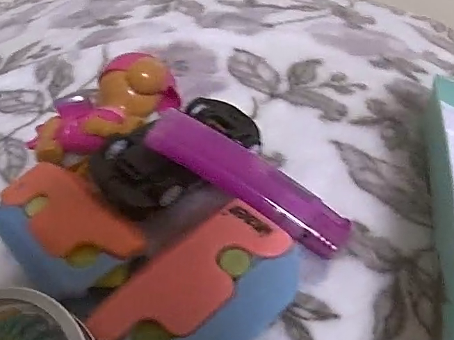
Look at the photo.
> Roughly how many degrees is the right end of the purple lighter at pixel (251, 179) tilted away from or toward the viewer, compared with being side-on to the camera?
0 degrees.
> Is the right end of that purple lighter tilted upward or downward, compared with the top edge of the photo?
Downward.
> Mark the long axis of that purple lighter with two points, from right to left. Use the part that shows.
(343, 247) and (153, 121)
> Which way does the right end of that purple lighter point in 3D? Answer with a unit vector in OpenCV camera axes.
(0.84, 0.54, -0.05)
